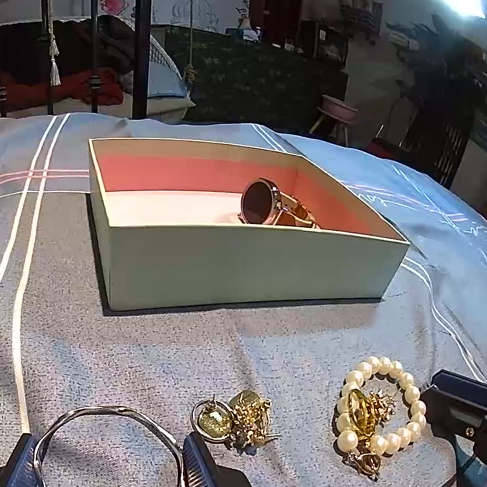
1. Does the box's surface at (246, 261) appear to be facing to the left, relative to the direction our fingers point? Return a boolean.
False
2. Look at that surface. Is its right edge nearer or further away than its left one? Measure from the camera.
Further away.
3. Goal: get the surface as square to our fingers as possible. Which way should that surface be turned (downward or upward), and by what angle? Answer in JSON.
{"turn": "up", "degrees": 34}
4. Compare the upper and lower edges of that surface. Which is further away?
The lower edge.
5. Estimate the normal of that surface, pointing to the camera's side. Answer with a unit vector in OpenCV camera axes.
(0.40, 0.52, -0.76)
